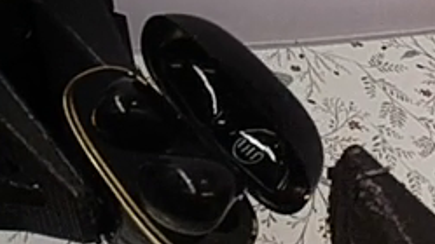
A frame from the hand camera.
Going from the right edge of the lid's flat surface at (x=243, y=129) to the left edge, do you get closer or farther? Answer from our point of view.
farther
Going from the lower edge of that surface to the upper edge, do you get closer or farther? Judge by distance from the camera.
closer
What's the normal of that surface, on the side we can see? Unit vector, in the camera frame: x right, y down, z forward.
(-0.53, 0.11, -0.84)
